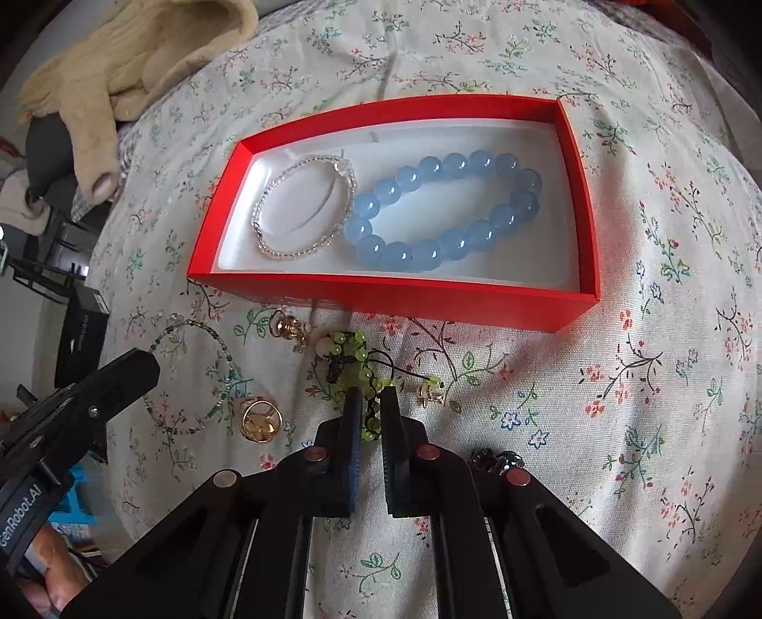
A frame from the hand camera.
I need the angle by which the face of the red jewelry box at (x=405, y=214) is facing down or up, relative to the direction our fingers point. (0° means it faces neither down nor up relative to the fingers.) up by 27°
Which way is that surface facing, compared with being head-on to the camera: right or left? left
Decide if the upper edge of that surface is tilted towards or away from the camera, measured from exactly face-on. away
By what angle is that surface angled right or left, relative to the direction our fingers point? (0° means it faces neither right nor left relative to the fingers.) left by 28°
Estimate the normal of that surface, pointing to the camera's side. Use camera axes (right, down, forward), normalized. [-0.40, -0.23, -0.89]
